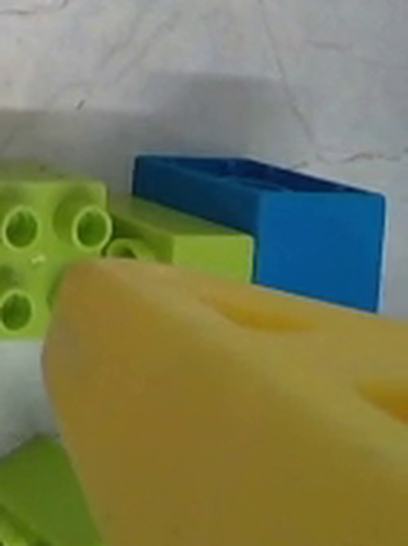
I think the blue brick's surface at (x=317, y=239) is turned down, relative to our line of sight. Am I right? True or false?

True

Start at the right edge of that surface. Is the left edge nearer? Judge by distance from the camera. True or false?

True

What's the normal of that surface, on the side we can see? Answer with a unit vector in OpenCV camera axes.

x=0.69, y=0.23, z=-0.68

